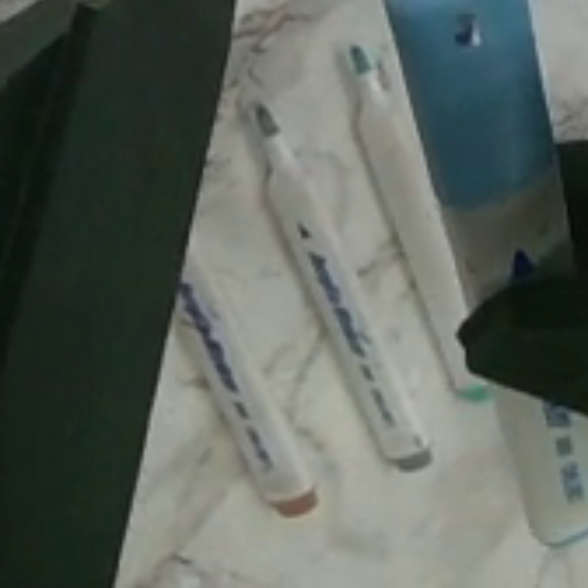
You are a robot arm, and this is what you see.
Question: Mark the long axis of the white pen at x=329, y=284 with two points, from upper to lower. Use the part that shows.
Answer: x=252, y=107 and x=413, y=472

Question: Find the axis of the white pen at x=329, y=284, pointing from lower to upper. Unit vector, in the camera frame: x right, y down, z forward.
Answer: (-0.39, -0.79, -0.47)

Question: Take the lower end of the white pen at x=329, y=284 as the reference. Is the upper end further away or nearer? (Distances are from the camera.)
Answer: Nearer.

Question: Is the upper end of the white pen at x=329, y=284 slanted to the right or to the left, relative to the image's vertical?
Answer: To the left.

